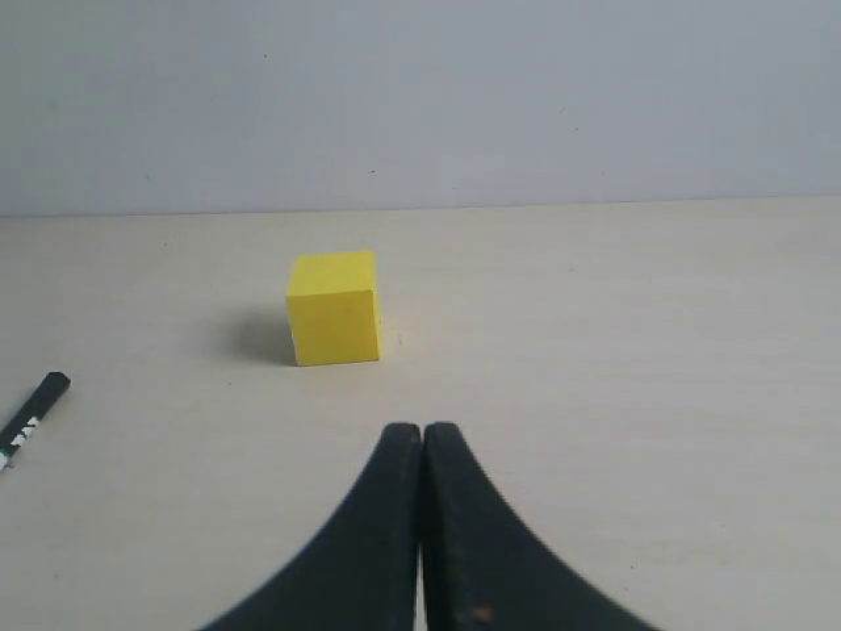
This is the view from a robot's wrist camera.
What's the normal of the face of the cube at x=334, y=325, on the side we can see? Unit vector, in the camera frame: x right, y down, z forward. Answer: x=0.01, y=0.50, z=-0.86
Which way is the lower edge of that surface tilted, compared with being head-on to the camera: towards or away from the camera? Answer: away
